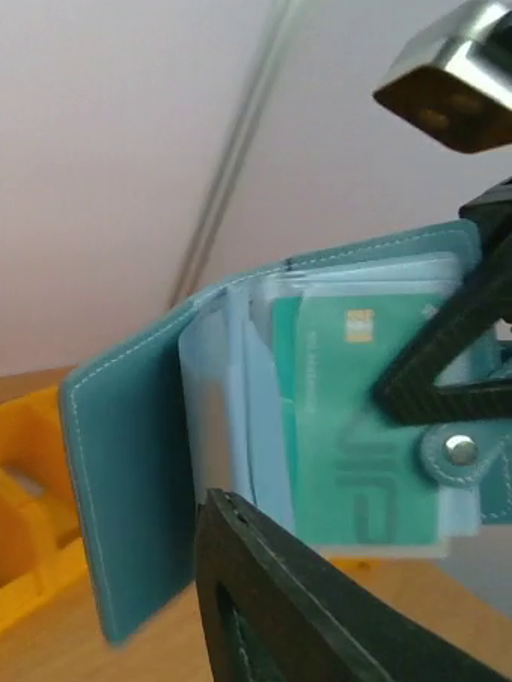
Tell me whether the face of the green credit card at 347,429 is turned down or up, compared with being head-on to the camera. down
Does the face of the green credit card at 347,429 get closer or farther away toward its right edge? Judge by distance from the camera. farther away
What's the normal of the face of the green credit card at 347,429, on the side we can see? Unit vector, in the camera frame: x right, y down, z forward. x=0.22, y=0.18, z=-0.96
